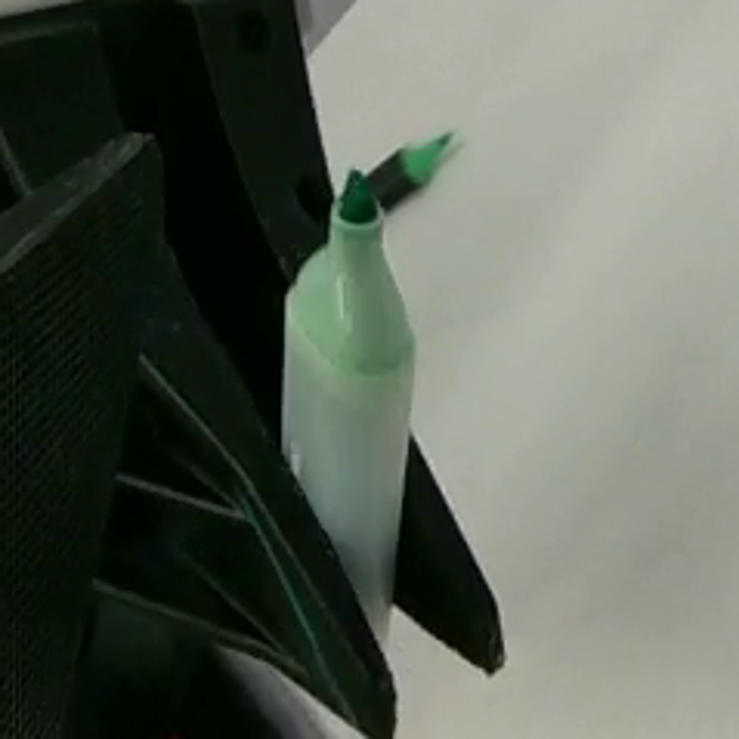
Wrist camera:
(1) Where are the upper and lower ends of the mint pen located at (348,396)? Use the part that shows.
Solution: (336,175) and (361,640)
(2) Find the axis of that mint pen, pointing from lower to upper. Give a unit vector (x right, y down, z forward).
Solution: (-0.05, -0.78, -0.62)
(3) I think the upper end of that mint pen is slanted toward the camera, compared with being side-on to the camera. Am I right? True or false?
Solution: true
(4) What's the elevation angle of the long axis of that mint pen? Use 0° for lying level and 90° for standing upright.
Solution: 53°
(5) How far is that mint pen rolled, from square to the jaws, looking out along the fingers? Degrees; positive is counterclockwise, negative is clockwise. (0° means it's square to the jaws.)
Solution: 0
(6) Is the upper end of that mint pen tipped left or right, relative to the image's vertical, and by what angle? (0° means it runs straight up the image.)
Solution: 3° left
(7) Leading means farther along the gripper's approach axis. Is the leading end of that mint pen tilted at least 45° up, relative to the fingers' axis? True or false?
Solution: true
